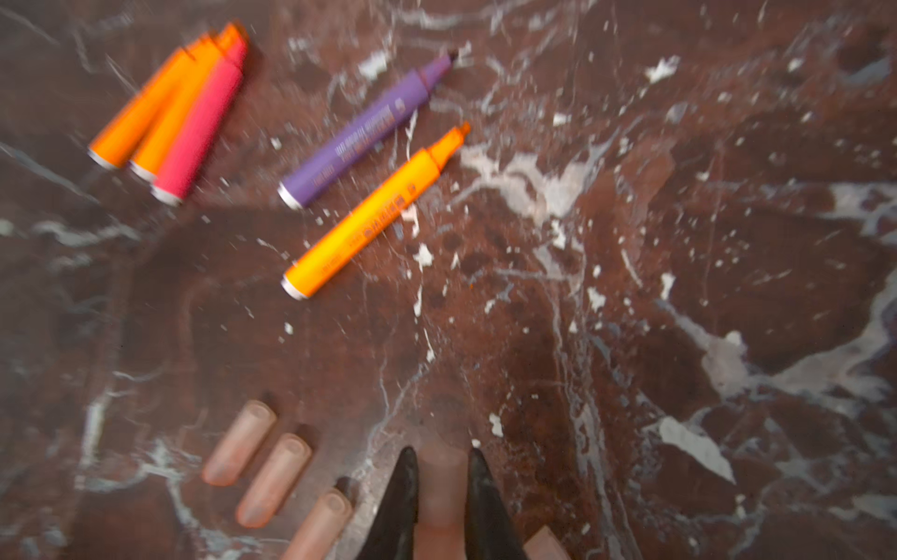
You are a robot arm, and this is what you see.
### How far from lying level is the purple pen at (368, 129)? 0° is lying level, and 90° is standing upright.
0°

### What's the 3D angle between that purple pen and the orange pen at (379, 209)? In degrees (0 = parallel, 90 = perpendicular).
2°

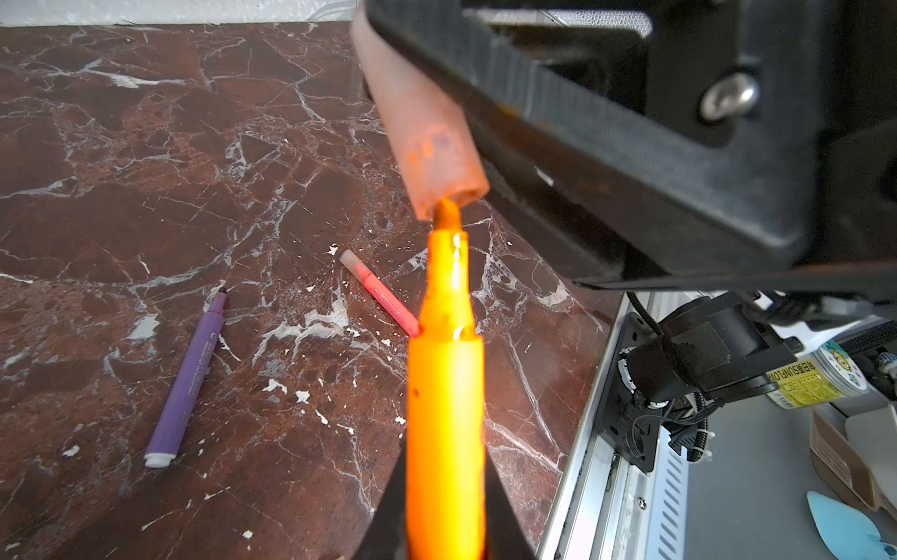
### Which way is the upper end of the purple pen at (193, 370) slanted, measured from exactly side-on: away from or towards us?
Away from us

